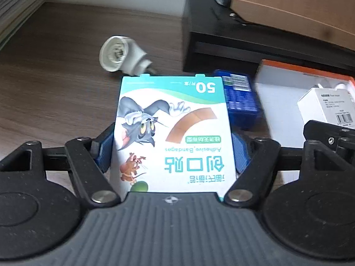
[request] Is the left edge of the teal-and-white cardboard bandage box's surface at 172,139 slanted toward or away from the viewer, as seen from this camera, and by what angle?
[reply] 0°
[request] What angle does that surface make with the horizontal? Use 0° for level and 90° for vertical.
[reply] 13°
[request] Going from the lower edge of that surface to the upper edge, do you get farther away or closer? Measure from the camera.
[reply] Farther away
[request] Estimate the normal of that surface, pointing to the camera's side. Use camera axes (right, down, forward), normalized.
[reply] (0.02, -0.43, -0.90)
